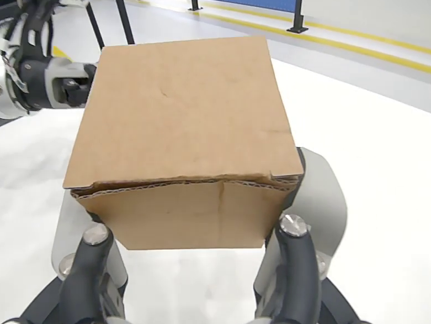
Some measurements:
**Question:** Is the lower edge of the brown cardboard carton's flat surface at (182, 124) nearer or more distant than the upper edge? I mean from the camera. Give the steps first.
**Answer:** Normal (right, down, forward): (-0.02, -0.49, -0.87)
Result: nearer

